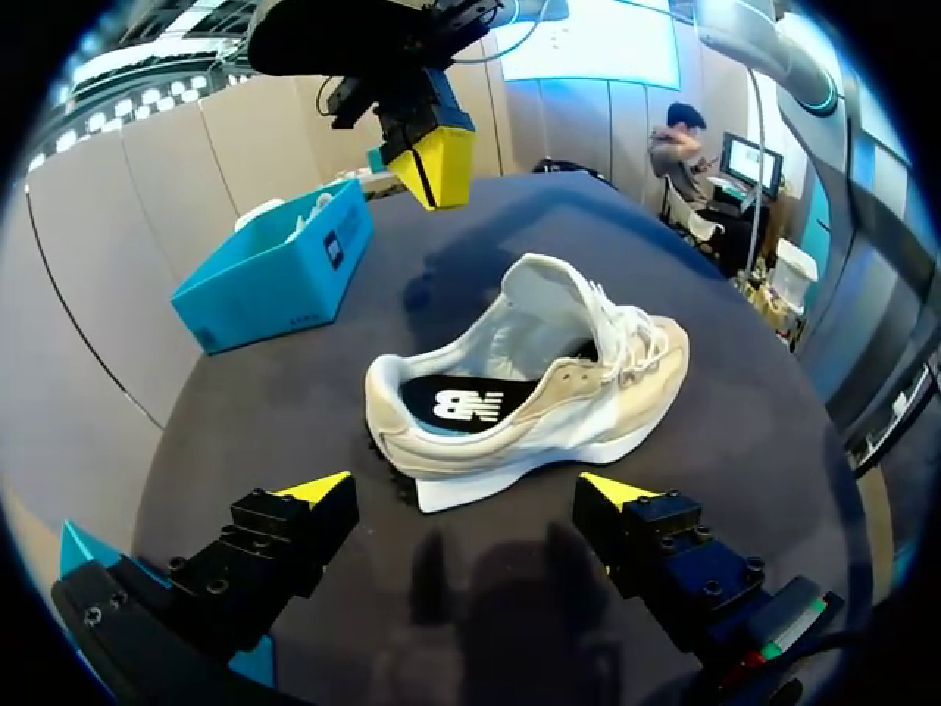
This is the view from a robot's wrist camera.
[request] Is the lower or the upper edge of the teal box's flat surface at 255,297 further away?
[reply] Lower
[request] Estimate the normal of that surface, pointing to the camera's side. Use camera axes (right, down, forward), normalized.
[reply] [0.10, 0.71, -0.70]
